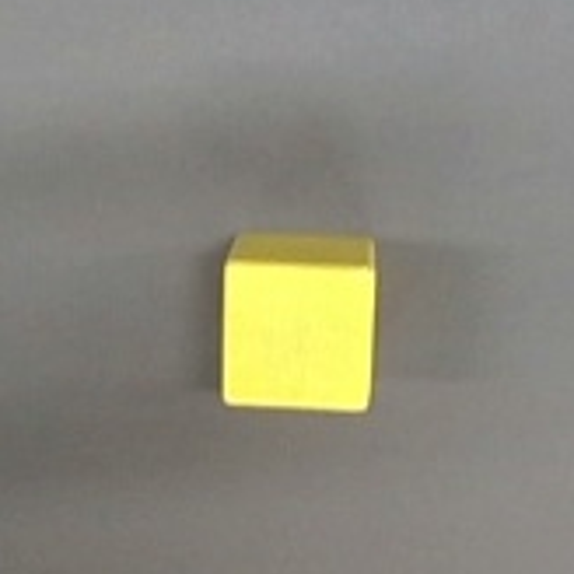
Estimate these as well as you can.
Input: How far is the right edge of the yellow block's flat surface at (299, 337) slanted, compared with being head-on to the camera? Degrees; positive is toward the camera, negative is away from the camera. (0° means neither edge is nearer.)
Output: 4
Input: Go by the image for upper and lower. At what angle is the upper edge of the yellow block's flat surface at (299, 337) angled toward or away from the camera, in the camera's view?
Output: Toward the camera by 18 degrees
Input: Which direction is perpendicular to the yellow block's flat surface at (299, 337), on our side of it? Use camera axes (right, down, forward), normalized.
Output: (-0.08, 0.28, -0.96)
